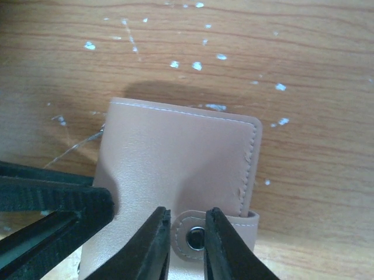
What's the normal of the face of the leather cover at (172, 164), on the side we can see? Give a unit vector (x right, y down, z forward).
x=-0.08, y=-0.03, z=-1.00
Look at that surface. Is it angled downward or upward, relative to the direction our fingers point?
up
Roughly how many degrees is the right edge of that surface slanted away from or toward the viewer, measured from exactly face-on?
8° toward
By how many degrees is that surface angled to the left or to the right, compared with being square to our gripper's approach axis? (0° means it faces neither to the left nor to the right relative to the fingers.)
4° left
